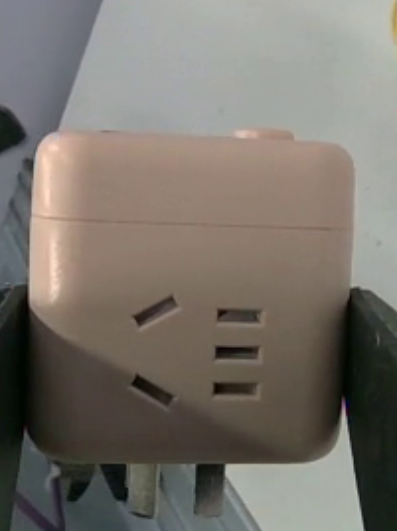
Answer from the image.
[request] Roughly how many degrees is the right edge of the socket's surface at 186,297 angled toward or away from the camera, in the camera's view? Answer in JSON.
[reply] {"direction": "away", "degrees": 4}
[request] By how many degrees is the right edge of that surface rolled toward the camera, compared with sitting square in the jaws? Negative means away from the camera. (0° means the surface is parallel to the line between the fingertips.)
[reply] -5
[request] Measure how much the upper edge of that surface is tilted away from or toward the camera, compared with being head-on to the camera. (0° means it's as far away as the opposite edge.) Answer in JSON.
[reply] {"direction": "toward", "degrees": 8}
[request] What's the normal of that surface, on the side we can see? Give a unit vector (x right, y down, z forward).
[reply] [0.08, 0.10, -0.99]
